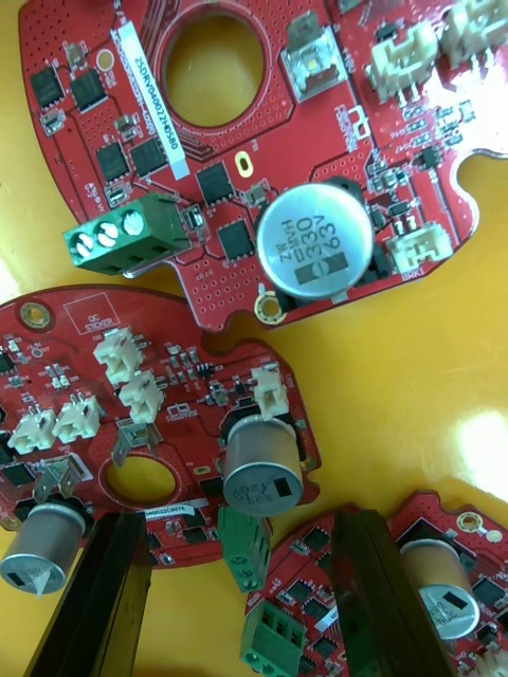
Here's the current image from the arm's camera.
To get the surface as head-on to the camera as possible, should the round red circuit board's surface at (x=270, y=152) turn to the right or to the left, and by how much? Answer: Turn it right by 11°.
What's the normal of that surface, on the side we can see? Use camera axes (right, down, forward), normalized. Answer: [-0.23, 0.22, -0.95]
